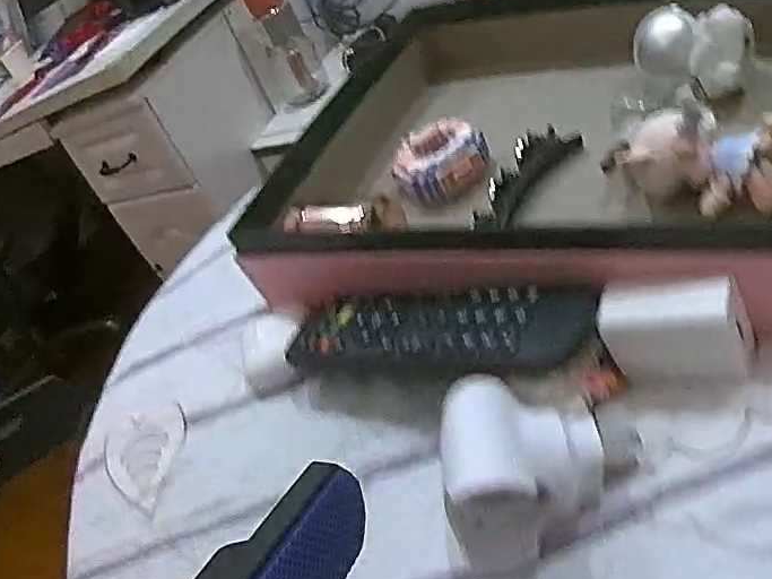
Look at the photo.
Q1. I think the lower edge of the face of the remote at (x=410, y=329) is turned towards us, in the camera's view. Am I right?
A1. yes

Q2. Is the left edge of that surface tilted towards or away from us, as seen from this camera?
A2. away

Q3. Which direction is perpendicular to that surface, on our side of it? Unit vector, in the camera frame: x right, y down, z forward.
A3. (-0.46, -0.75, -0.48)

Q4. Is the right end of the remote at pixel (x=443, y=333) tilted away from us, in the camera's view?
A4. no

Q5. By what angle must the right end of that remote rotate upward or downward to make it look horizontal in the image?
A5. turn it down by 3 deg

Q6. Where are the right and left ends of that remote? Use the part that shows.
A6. (x=602, y=324) and (x=285, y=339)

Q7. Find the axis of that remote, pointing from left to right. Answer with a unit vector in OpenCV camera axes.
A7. (0.78, -0.07, -0.63)

